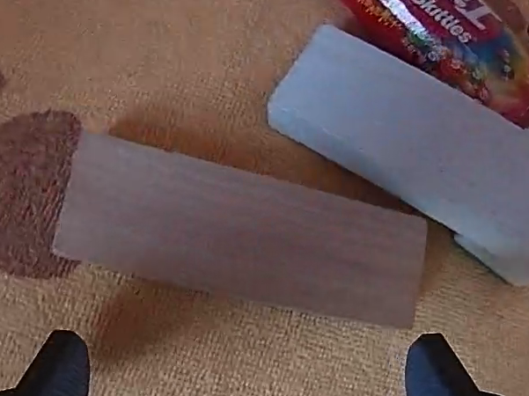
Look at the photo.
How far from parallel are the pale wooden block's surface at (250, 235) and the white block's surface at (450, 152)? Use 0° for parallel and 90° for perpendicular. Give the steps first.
Normal (right, down, forward): (0.23, -0.15, -0.96)
Other normal: (-0.07, -0.28, -0.96)
Result: 19°

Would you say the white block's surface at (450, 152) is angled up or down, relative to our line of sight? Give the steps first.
Normal (right, down, forward): (-0.07, -0.28, -0.96)
Result: Up

